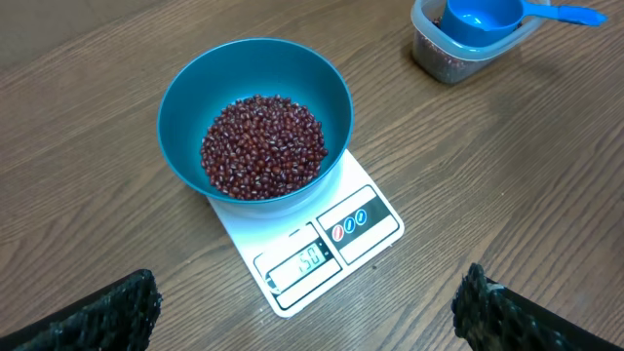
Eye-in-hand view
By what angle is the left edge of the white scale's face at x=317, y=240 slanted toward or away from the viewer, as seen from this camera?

Toward by 5°.

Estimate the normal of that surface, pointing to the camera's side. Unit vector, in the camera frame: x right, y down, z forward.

(0.06, -0.32, -0.95)

